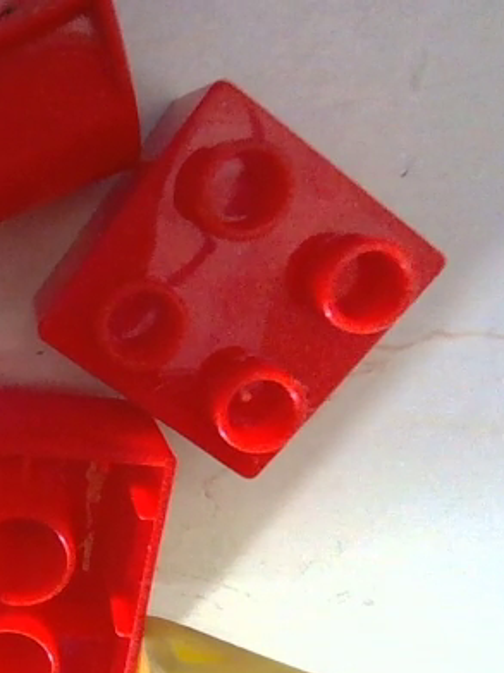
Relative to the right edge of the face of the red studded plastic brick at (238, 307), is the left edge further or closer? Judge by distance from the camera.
Closer
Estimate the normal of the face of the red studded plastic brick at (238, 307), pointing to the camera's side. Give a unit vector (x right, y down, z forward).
[0.29, 0.20, -0.93]
